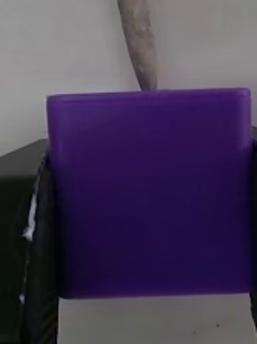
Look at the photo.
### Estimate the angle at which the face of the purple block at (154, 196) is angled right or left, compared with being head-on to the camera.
6° right.

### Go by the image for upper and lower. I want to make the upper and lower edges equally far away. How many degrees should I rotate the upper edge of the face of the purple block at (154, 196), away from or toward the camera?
Turn it 6° away from the camera.

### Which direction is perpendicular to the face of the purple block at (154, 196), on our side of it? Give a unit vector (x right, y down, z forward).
x=0.05, y=0.07, z=-1.00

